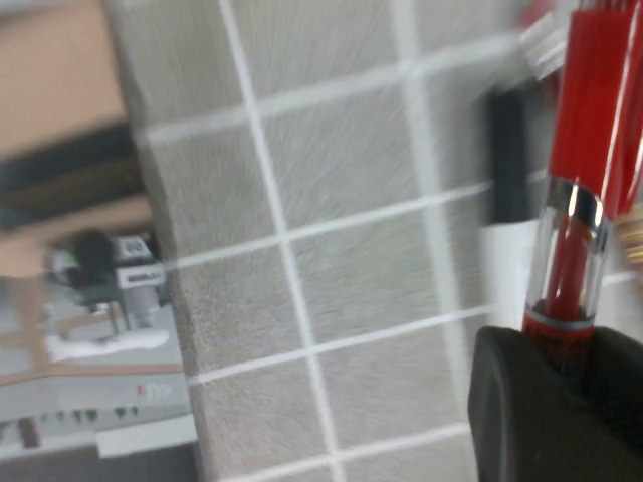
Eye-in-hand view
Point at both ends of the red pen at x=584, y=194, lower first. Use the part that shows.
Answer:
x=551, y=373 and x=618, y=0
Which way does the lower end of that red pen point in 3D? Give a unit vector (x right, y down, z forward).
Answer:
(-0.03, 0.95, 0.32)
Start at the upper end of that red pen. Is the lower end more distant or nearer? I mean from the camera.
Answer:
more distant
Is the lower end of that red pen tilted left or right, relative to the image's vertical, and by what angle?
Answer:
10 degrees left
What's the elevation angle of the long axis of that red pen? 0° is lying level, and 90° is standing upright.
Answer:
10 degrees
